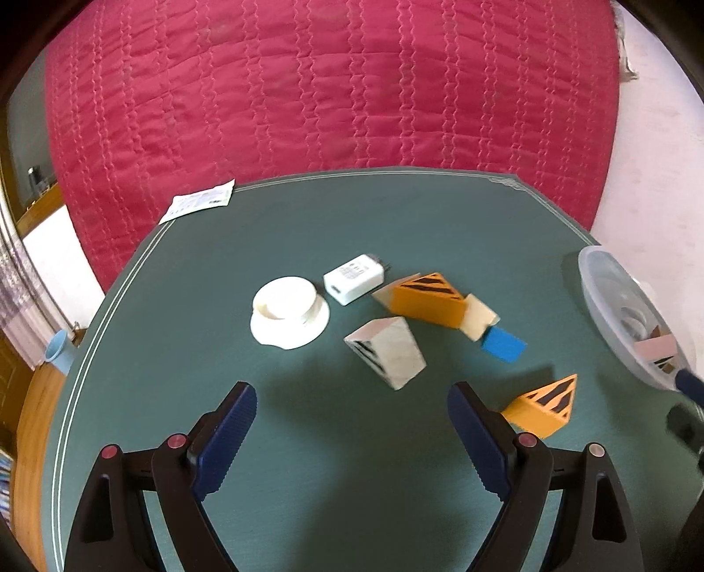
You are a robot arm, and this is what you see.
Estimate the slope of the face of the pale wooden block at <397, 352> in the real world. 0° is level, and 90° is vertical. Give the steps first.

Normal (right, down, forward): x=0.36, y=-0.15, z=-0.92
Up: x=-0.04, y=-0.75, z=-0.66
Result: 45 degrees.

